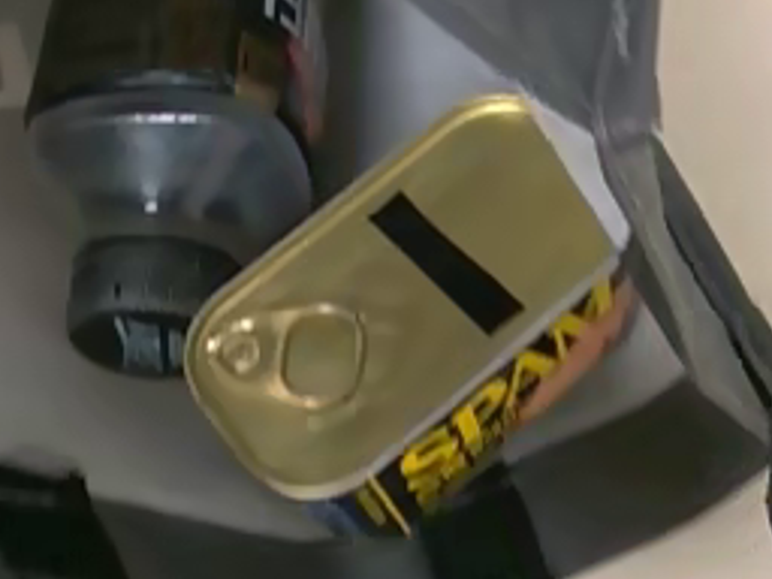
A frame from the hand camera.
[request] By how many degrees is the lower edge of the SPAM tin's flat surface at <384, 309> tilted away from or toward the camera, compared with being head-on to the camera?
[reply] 27 deg toward
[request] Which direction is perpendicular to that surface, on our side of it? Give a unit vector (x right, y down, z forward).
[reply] x=-0.14, y=-0.46, z=-0.88
